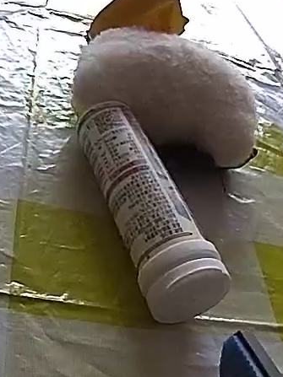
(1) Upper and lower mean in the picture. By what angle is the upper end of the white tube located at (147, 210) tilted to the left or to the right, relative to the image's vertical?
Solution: Left by 25 deg
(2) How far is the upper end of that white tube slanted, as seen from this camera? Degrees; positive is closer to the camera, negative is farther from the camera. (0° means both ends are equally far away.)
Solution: -39
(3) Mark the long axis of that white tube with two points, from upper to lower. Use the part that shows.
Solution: (96, 105) and (196, 316)
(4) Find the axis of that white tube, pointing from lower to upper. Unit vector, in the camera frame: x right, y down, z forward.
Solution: [-0.34, -0.70, 0.63]
